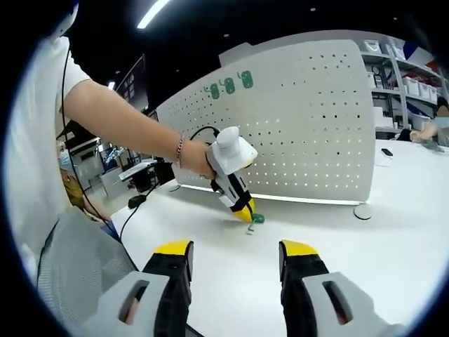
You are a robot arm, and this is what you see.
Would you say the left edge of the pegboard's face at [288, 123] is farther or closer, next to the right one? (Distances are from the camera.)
Farther
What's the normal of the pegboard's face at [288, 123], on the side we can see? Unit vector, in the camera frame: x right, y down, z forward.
(-0.59, 0.37, -0.72)
